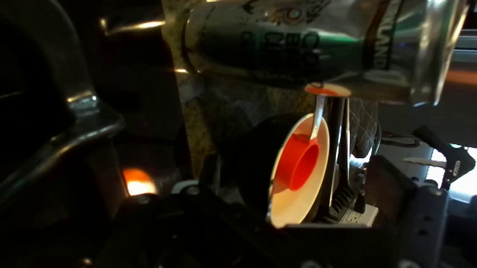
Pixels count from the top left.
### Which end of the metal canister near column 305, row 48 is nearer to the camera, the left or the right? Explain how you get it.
Ends: right column 451, row 61; left column 183, row 37
Axis, left to right (right, down, forward): x=0.76, y=0.27, z=-0.59
Result: The right end.

